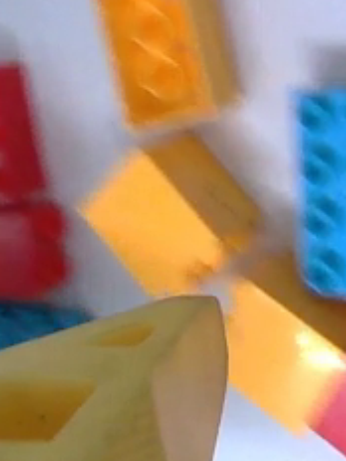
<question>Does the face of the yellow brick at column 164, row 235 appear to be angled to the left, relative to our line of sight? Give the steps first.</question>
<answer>Normal (right, down, forward): (-0.50, 0.25, -0.83)
Result: yep</answer>
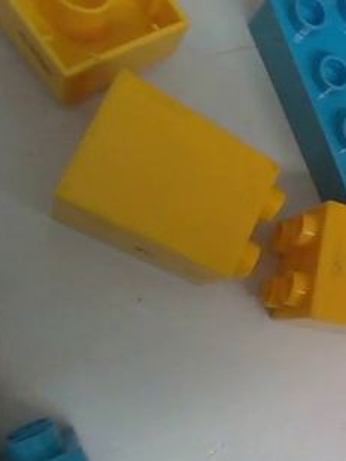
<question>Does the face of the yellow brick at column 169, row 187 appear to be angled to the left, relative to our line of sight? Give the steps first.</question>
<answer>Normal (right, down, forward): (0.17, -0.13, -0.98)
Result: nope</answer>
